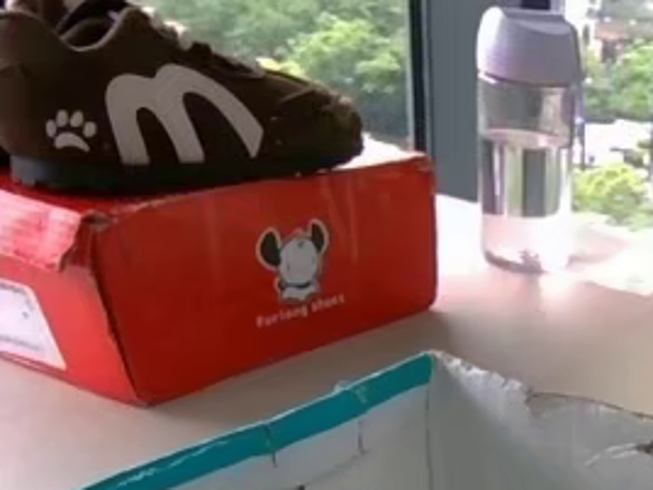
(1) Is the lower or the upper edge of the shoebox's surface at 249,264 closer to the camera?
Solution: the upper edge
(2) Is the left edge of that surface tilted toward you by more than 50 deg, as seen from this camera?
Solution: no
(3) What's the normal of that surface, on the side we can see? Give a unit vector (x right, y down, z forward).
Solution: [0.70, 0.10, -0.71]
